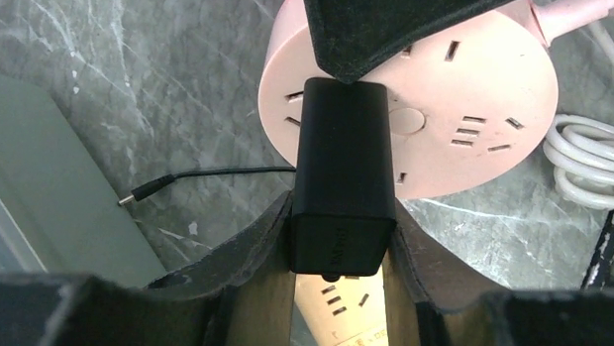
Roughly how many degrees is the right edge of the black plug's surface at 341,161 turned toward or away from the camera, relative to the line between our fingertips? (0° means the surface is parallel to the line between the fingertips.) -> 6 degrees away from the camera.
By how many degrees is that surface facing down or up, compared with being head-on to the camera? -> 35 degrees up.
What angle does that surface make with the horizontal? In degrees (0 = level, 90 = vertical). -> 38 degrees.
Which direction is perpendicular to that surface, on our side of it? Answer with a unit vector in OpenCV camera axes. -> [0.01, -0.55, -0.83]
